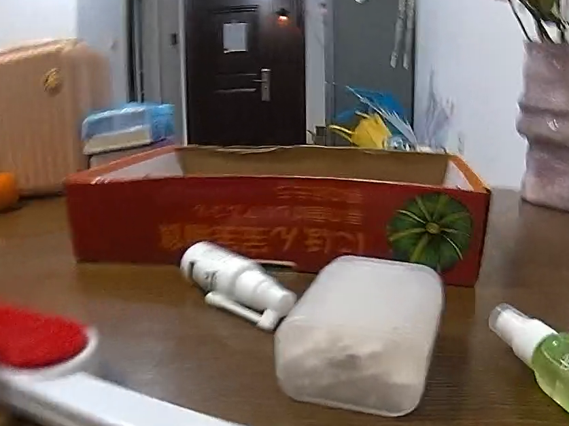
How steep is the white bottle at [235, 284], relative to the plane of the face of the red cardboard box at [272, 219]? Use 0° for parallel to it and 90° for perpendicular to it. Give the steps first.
Ends: left [186, 250]; right [285, 318]
Axis, right to left (right, down, forward): (-0.67, -0.33, 0.67)
Other normal: (-0.20, 0.28, -0.94)
Result: 36°
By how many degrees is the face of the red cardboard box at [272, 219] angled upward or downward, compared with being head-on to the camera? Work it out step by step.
Normal (right, down, forward): (-0.20, 0.28, -0.94)
Result: 18° down
